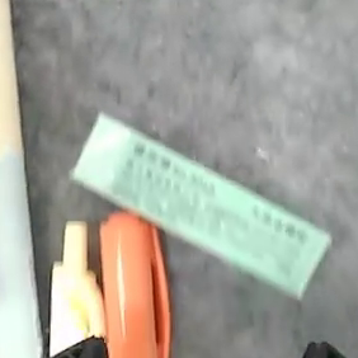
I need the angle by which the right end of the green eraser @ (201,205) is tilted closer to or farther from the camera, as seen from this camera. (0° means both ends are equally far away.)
5° farther

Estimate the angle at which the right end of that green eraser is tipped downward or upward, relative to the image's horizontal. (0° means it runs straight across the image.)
28° down

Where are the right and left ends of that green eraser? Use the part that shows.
(318,266) and (85,144)

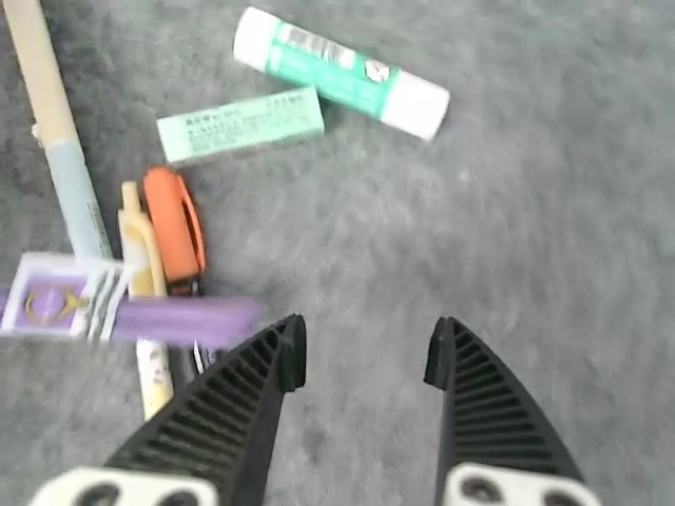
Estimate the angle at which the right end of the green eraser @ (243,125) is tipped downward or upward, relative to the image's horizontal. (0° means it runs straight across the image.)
12° up

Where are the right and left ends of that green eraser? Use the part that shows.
(320,109) and (161,143)

